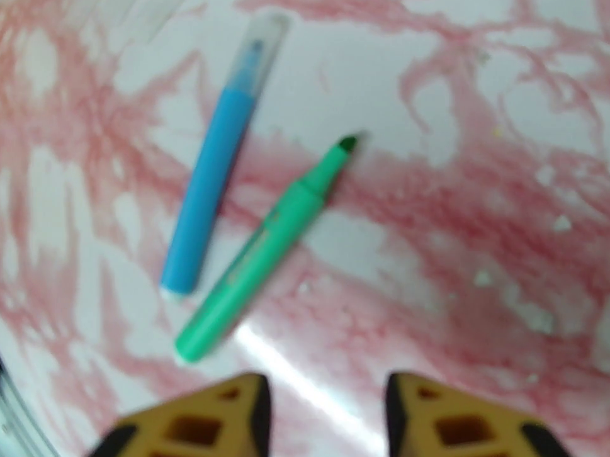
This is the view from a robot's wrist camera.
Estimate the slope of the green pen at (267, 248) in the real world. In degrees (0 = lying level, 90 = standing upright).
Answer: 2 degrees
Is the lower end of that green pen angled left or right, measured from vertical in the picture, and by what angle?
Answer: 38 degrees left
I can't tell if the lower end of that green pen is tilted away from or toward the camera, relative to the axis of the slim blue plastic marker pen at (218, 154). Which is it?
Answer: away from the camera
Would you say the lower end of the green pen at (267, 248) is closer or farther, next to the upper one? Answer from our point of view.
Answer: farther
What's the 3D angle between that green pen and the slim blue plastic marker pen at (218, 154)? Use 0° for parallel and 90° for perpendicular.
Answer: 23 degrees
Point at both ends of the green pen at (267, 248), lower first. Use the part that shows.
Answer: (181, 358) and (355, 136)
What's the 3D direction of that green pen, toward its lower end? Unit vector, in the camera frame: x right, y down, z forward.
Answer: x=-0.61, y=0.77, z=0.17
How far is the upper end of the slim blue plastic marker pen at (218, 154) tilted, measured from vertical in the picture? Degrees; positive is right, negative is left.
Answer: 19
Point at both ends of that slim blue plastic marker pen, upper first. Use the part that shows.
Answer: (272, 12) and (175, 299)
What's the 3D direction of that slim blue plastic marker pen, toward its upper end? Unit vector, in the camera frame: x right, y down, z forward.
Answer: x=0.30, y=-0.95, z=-0.01
